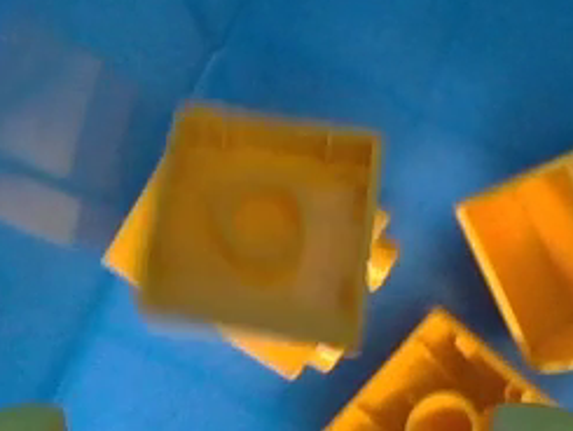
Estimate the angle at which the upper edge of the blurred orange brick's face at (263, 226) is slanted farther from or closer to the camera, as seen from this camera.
6° farther
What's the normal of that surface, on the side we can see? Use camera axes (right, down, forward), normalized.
[0.02, -0.11, -0.99]
